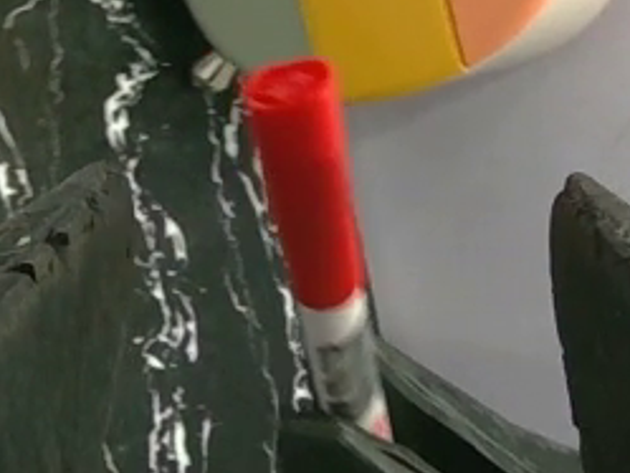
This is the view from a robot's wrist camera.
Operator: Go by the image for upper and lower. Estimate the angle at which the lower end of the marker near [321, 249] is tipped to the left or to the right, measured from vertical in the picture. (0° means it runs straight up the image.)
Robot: 11 degrees to the right
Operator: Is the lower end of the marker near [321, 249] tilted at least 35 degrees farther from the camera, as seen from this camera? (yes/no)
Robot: yes
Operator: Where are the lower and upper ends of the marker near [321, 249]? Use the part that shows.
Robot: [357, 444] and [286, 63]
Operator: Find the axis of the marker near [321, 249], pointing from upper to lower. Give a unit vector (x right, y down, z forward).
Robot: [0.13, 0.65, 0.75]
